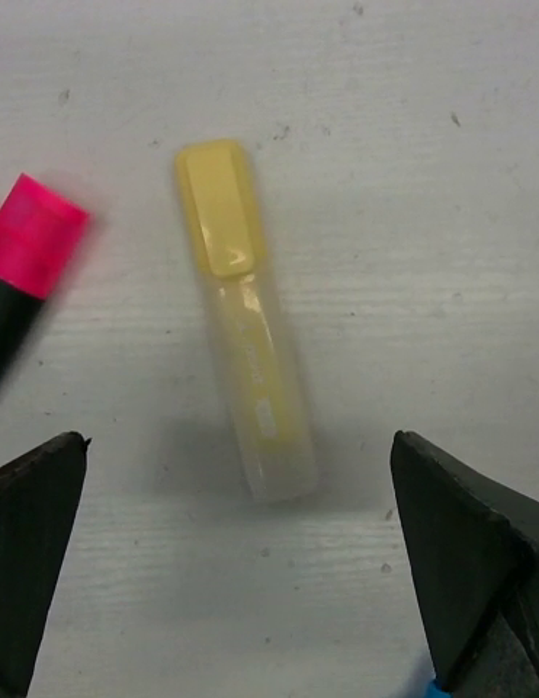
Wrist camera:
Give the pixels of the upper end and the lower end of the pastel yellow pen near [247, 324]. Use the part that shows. [206, 142] and [286, 499]
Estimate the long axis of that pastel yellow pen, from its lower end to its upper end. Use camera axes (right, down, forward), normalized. x=-0.22, y=-0.97, z=-0.08
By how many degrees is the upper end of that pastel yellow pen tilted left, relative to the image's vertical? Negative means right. 13
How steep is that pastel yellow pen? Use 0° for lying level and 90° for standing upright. 5°.
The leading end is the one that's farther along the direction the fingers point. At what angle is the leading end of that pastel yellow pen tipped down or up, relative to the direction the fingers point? Up by 47°.
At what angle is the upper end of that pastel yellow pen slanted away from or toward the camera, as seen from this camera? Toward the camera by 2°.
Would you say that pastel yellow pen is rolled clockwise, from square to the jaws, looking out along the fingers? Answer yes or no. No.
